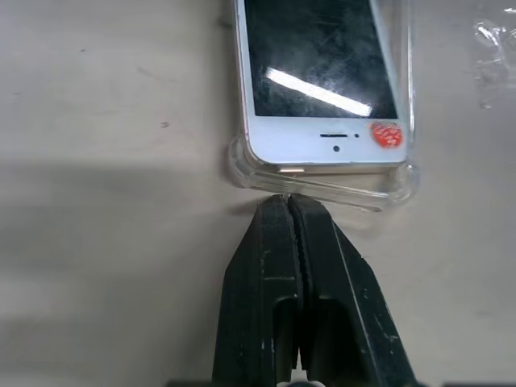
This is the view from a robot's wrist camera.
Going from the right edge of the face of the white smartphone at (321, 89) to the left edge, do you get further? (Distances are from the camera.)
no

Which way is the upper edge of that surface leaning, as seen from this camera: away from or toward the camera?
away

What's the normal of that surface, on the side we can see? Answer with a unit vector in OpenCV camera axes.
x=0.22, y=-0.30, z=-0.93

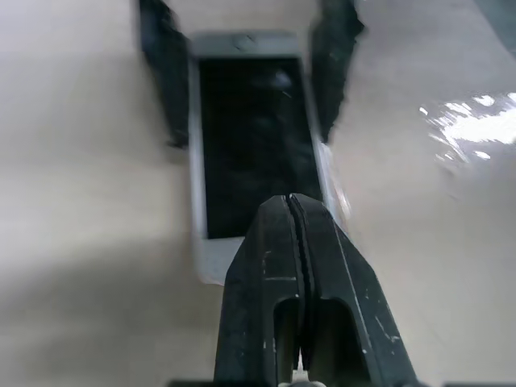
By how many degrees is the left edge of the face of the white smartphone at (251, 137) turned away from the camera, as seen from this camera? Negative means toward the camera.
-5

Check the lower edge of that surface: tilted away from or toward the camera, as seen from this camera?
toward

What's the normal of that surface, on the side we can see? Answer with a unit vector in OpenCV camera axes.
x=0.09, y=-0.36, z=-0.93

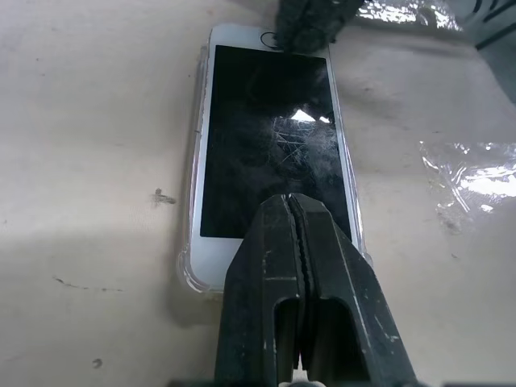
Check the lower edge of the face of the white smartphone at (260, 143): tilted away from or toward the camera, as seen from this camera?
toward

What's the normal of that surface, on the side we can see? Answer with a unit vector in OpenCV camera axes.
x=0.17, y=-0.46, z=-0.87

